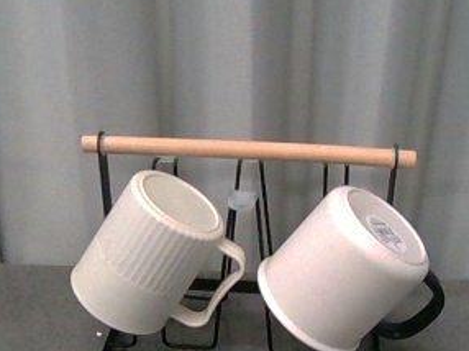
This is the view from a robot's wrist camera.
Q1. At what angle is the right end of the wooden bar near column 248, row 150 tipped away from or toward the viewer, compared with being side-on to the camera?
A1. 6 deg toward

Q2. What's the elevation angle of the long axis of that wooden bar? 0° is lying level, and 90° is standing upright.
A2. 0 deg

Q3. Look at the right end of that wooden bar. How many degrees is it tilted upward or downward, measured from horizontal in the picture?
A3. 3 deg down

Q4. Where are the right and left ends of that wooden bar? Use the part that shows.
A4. column 416, row 158 and column 81, row 143

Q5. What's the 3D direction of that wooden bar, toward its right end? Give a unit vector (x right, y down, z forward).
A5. (0.99, 0.05, -0.12)

